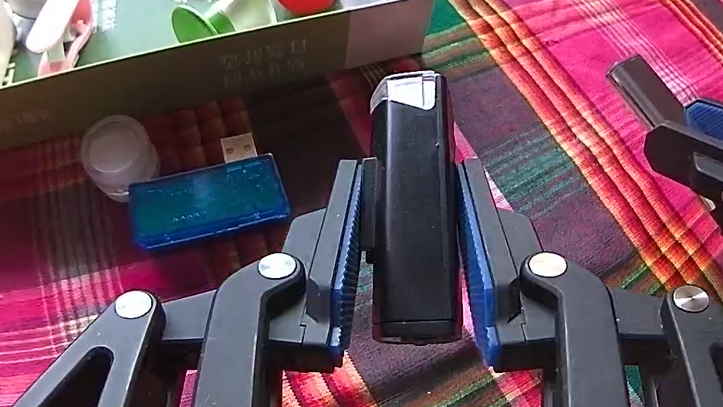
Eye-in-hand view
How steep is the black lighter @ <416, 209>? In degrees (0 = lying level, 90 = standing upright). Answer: 7 deg
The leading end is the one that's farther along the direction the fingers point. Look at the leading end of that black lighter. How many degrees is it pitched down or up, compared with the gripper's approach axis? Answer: up by 38 deg
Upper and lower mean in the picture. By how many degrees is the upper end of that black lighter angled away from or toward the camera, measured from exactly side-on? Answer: away by 19 deg
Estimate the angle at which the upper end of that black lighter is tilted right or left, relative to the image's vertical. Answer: left by 1 deg
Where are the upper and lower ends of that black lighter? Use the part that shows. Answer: <414, 71> and <418, 345>
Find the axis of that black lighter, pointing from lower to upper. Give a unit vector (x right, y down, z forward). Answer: (0.04, -0.95, 0.31)
